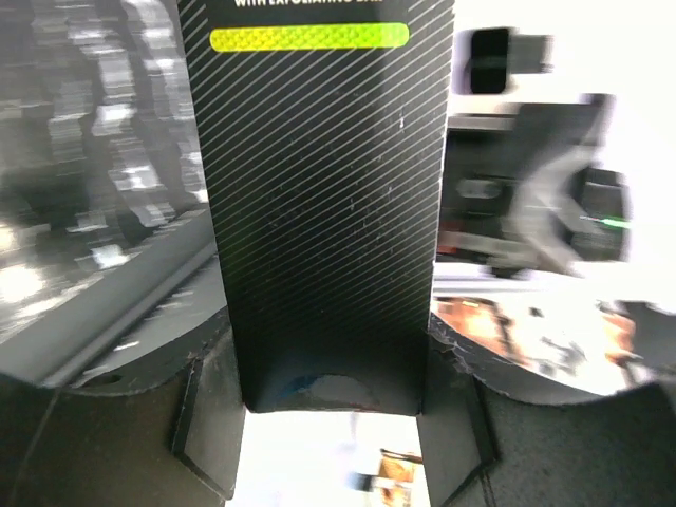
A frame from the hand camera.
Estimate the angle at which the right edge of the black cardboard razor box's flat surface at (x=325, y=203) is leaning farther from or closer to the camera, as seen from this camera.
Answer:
4° closer
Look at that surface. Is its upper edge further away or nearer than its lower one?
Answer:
nearer
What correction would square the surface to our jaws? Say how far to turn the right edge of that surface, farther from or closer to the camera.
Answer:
turn it 2° farther from the camera
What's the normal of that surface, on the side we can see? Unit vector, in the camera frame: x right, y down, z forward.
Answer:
[-0.04, 0.39, -0.92]
